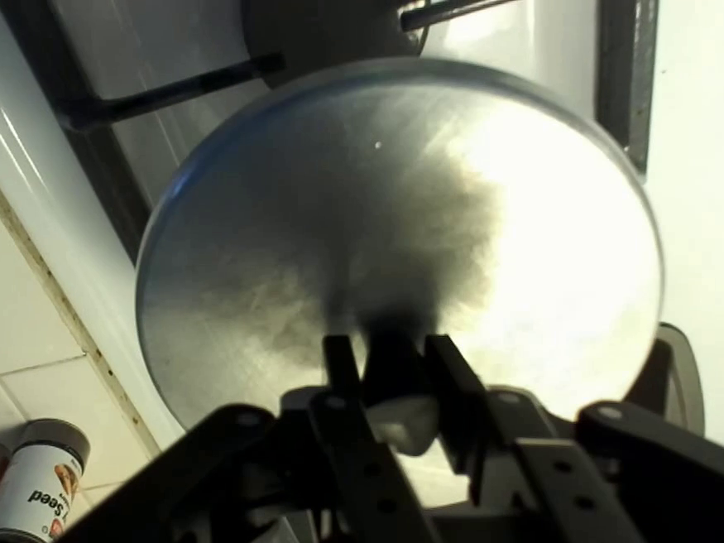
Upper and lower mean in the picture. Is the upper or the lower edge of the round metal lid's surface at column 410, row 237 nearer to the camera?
the upper edge

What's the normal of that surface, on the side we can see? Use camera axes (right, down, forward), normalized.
[0.07, 0.47, -0.88]

